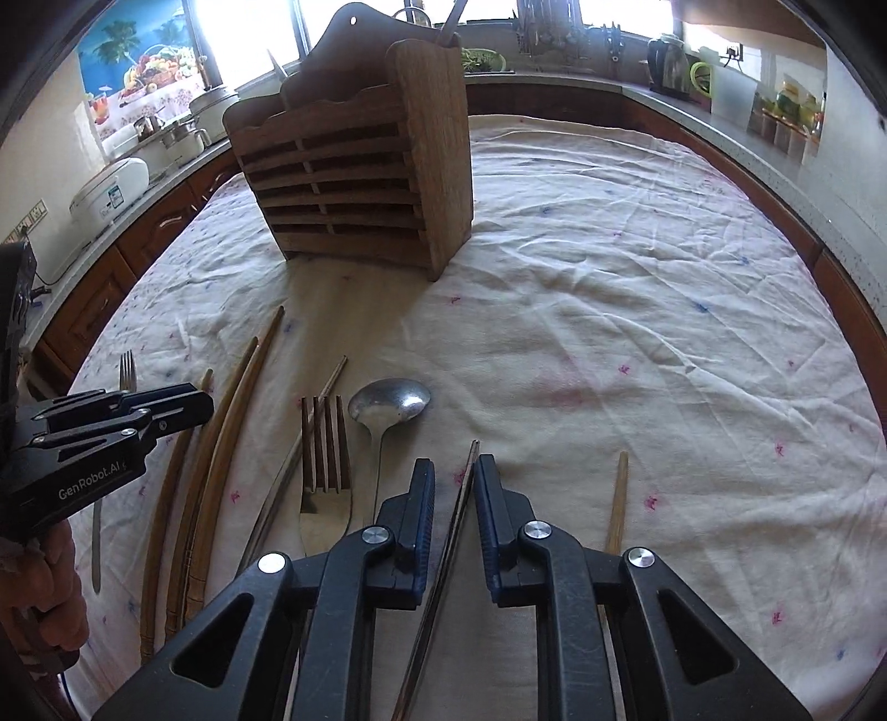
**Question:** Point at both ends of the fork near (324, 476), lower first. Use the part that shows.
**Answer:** (327, 556) and (327, 394)

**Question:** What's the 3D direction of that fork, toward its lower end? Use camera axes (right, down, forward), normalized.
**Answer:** (0.13, 0.79, -0.60)

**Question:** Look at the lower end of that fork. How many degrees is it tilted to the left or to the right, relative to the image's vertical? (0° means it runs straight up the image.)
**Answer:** 0°

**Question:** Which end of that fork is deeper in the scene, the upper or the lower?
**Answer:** the upper end

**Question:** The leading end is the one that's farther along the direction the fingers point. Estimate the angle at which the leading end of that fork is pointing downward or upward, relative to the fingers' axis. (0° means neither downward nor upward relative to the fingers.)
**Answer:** upward by 41°

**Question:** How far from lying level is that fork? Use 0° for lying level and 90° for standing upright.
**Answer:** 2°

